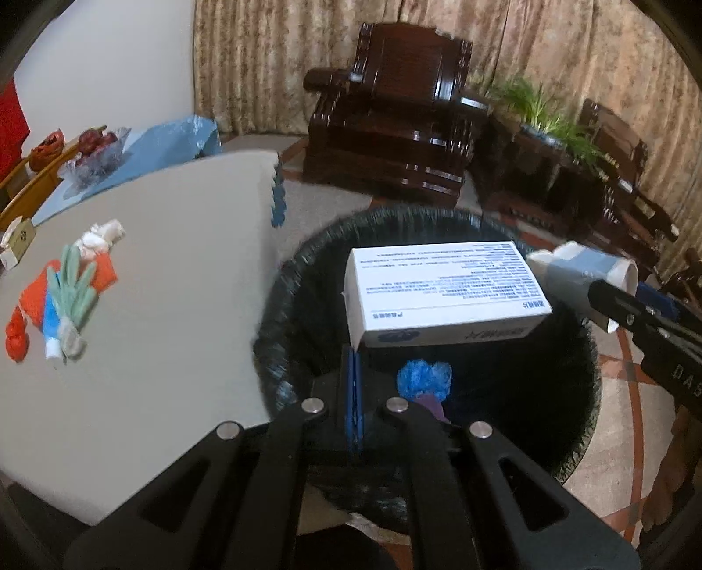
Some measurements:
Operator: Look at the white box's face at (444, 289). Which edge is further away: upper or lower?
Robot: Upper
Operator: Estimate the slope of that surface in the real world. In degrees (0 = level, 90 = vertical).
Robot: 4°
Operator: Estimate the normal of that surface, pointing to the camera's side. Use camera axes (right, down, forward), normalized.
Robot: (0.00, -0.65, -0.76)
